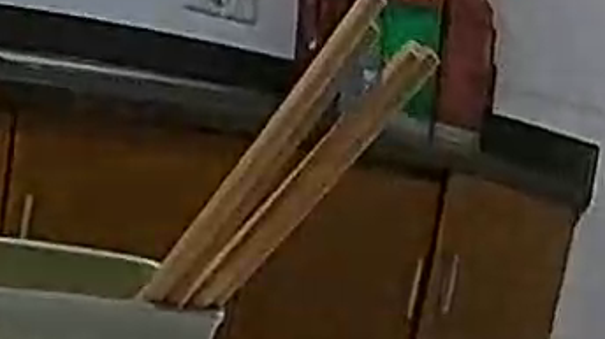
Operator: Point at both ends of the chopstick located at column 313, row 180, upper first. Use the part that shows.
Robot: column 428, row 46 and column 192, row 312
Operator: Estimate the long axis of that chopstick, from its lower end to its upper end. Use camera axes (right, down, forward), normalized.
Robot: (0.67, -0.71, -0.22)
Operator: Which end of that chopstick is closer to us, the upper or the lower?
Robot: Upper
